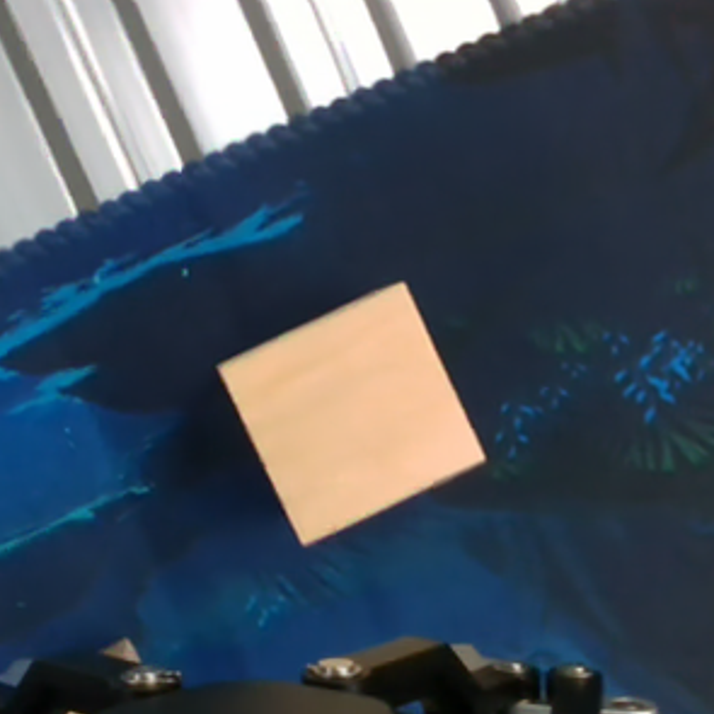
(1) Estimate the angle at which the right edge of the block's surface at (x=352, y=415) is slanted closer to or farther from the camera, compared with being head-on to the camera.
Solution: 8 degrees farther
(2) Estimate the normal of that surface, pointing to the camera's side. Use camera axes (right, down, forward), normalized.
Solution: (0.14, 0.02, -0.99)
